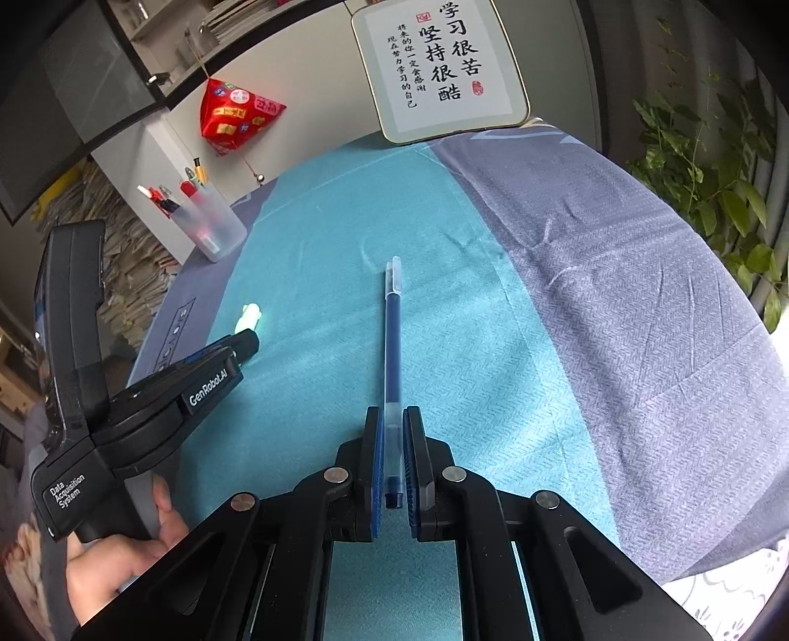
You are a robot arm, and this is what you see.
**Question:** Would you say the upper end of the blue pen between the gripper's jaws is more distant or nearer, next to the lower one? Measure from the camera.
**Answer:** More distant

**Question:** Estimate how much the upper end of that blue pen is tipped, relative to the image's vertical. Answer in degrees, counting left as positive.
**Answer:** 0

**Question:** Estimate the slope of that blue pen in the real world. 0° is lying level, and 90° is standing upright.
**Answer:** 2 degrees

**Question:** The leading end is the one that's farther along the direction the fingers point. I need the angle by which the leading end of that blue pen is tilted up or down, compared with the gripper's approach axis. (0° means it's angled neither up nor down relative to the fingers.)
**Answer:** Up by 37 degrees

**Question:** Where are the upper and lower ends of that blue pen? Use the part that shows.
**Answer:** (392,256) and (393,508)

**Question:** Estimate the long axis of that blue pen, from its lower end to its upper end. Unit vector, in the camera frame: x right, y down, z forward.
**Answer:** x=-0.01, y=-0.75, z=0.66

